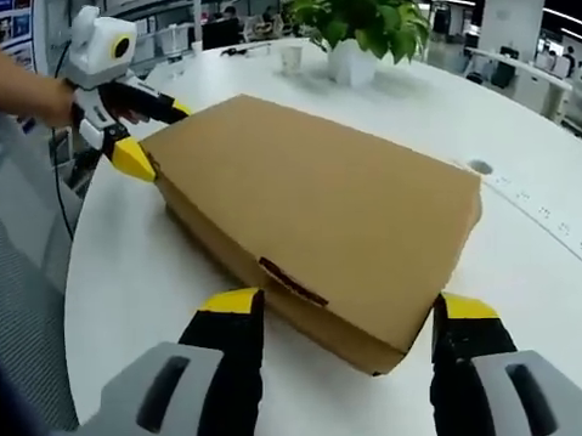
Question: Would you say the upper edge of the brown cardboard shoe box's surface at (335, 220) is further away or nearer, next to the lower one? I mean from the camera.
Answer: Further away.

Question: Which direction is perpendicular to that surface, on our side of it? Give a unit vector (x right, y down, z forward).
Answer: x=-0.11, y=-0.69, z=-0.72

